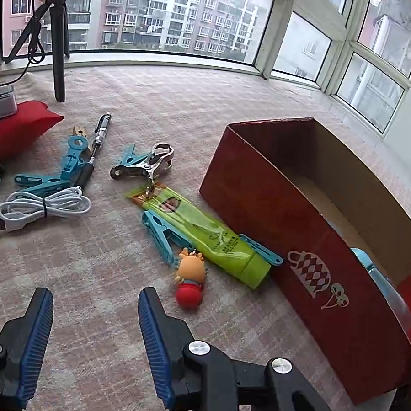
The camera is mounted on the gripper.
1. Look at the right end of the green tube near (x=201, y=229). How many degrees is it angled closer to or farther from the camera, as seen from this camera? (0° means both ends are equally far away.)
closer to the camera by 19 deg
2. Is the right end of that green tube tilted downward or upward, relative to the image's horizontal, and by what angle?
downward by 38 deg
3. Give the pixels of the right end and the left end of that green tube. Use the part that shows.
(x=262, y=279) and (x=137, y=181)
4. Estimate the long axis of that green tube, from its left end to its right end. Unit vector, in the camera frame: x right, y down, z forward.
(0.77, 0.54, -0.34)
